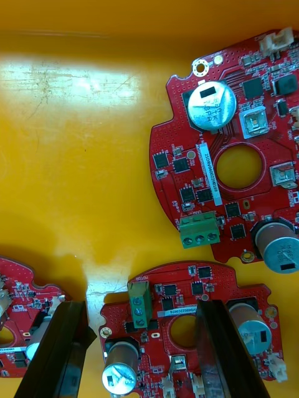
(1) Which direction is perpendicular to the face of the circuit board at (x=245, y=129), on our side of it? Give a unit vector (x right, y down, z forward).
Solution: x=-0.17, y=0.31, z=-0.94
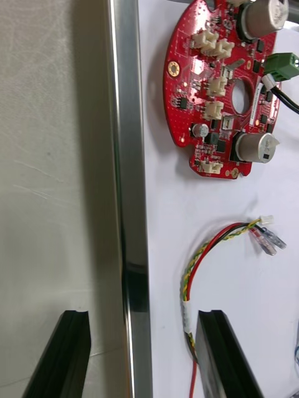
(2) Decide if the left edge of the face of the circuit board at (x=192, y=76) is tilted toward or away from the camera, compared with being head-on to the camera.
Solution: toward
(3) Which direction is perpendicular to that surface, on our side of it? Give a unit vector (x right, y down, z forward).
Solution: x=0.48, y=0.20, z=-0.85
